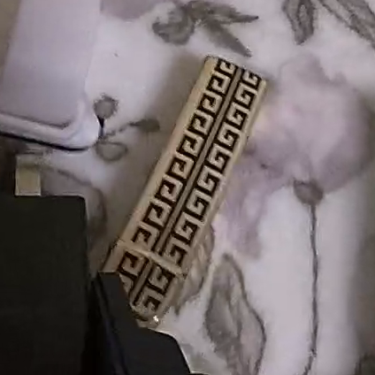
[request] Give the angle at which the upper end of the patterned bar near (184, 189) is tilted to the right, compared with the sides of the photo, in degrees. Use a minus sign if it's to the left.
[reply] 24
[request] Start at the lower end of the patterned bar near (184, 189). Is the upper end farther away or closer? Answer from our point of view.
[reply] Farther away
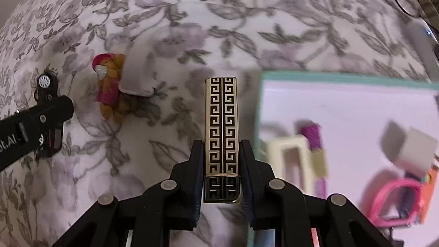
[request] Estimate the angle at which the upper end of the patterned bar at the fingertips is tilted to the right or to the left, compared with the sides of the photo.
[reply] 0°
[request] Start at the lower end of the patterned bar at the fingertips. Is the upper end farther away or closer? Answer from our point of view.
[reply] Farther away
